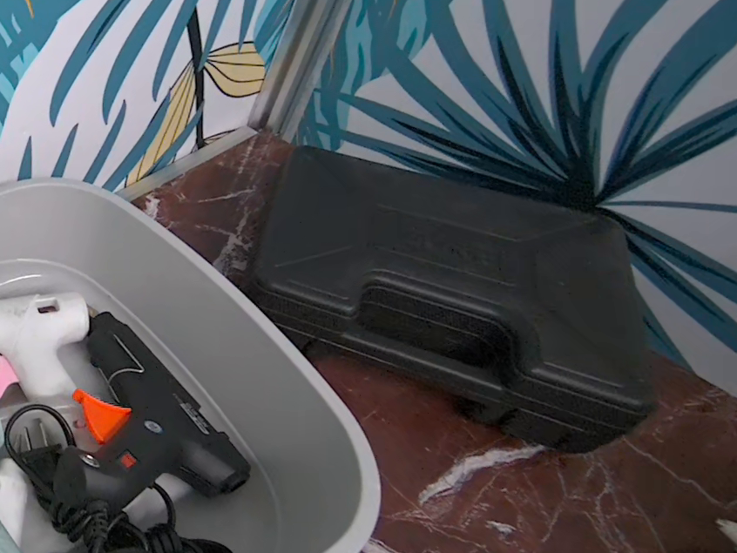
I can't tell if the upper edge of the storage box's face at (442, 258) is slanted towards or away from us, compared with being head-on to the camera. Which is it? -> Away.
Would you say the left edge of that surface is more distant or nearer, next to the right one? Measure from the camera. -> Nearer.
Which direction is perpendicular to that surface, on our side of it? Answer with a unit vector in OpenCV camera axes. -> (0.40, -0.67, -0.62)
